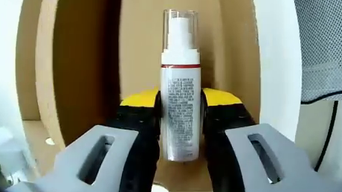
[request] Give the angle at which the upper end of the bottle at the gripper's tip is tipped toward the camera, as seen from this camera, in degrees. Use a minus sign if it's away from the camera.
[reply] 7
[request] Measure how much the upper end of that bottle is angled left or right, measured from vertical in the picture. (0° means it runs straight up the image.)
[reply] 1 degree left.
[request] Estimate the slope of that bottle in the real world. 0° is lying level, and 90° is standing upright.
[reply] 5 degrees.
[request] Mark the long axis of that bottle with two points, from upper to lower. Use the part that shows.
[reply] column 179, row 9 and column 181, row 161
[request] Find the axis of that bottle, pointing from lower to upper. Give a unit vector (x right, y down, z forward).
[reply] (-0.01, -0.99, -0.16)
